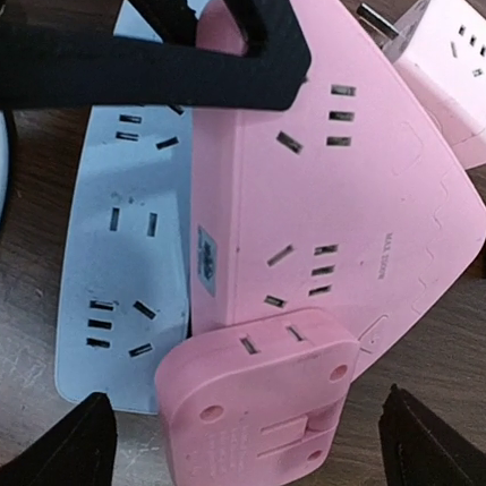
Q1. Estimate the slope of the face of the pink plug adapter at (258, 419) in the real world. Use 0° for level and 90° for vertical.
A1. 28 deg

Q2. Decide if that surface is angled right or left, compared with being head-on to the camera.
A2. right

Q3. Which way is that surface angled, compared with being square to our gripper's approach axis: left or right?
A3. right

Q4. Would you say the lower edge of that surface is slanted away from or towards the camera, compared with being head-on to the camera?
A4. away

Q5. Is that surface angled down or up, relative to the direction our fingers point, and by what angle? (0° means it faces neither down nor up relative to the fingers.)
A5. 3 deg up

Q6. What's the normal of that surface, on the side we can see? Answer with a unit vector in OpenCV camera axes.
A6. (0.39, 0.38, -0.84)

